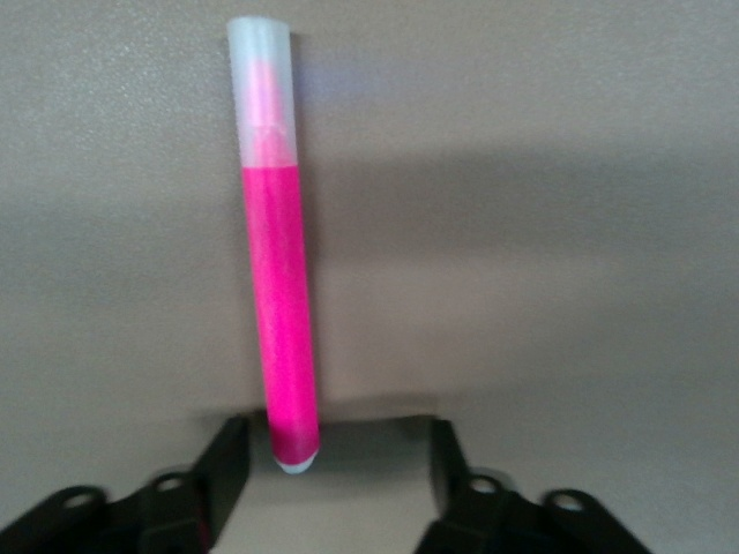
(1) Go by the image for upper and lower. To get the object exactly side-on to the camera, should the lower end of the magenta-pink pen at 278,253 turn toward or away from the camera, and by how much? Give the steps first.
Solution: Ends: lower 299,472; upper 257,17
Axis, upper to lower (right, down, forward): x=0.04, y=0.97, z=0.26
Result: turn it toward the camera by 14°
